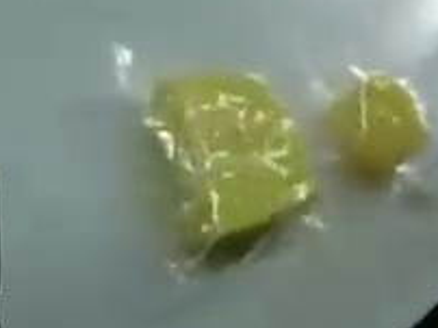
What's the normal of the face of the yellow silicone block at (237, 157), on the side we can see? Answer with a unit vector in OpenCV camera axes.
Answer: (0.49, -0.35, -0.80)
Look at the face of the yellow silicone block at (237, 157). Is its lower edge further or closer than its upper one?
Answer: Closer
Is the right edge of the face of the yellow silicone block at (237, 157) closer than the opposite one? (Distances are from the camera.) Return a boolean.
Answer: False
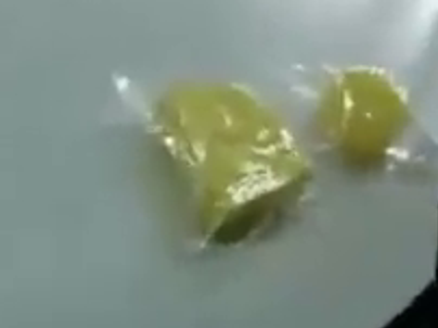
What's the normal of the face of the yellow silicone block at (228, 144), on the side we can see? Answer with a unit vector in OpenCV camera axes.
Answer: (0.39, -0.51, -0.77)
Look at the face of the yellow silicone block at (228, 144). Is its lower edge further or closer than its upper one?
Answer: Closer
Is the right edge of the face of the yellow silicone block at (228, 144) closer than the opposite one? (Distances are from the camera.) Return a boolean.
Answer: False
